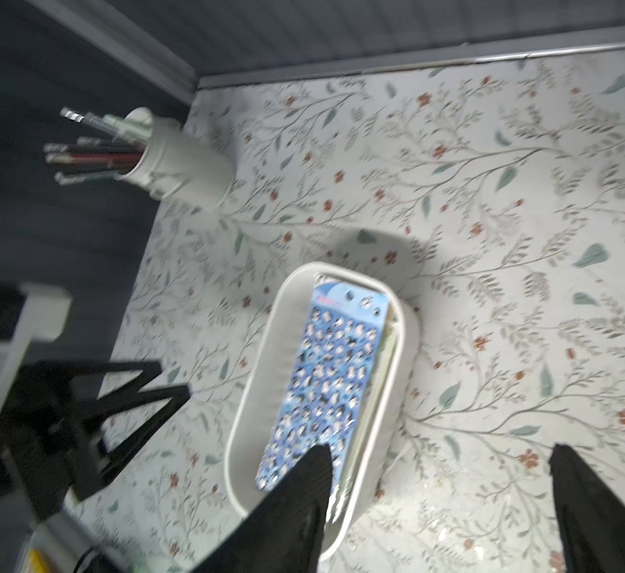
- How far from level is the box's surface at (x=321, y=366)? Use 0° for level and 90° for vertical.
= 2 degrees.
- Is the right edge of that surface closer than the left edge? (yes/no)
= Yes.
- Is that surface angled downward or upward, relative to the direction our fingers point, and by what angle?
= Up by 38 degrees.
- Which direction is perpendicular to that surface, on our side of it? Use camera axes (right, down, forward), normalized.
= (-0.65, -0.19, -0.74)
